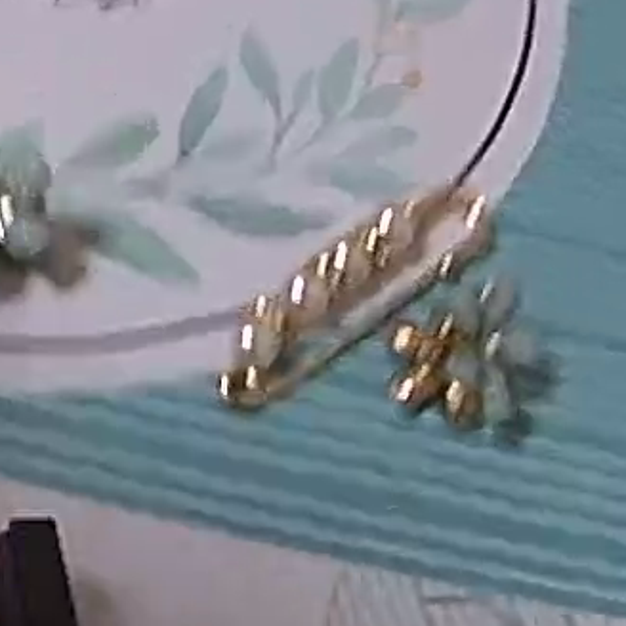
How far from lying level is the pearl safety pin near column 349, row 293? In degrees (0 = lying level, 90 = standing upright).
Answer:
0 deg
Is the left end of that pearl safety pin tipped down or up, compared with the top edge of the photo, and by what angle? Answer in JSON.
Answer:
{"direction": "down", "degrees": 37}
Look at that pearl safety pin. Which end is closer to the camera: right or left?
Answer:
the left end
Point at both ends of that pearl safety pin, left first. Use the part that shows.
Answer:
column 217, row 392 and column 478, row 192
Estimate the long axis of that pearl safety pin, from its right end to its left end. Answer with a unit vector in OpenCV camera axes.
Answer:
x=-0.73, y=0.54, z=-0.43
